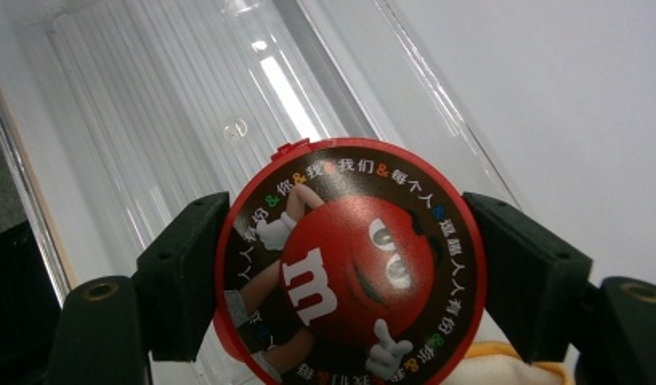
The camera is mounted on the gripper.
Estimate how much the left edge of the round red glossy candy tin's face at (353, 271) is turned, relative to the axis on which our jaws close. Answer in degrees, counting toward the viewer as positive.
-2
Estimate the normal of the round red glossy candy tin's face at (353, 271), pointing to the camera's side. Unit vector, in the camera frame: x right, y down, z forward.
x=0.00, y=-0.09, z=-1.00
